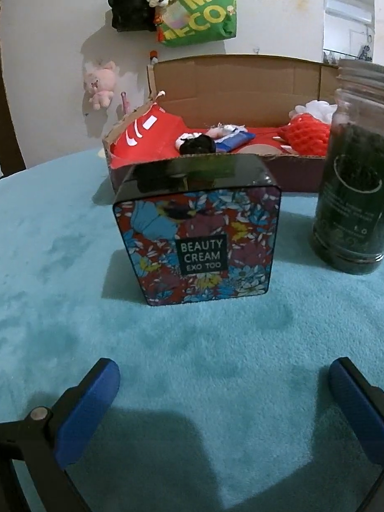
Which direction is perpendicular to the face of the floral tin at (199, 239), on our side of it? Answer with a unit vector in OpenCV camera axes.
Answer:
[0.03, 0.64, -0.76]
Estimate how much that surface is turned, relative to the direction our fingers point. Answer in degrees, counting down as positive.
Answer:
32
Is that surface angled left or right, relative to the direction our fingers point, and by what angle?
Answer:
8 degrees right
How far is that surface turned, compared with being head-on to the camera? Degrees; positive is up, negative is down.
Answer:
-37
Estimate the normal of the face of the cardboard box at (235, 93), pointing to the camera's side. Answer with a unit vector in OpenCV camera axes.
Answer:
[-0.04, 0.66, -0.75]
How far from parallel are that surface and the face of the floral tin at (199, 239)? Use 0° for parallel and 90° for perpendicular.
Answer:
4 degrees
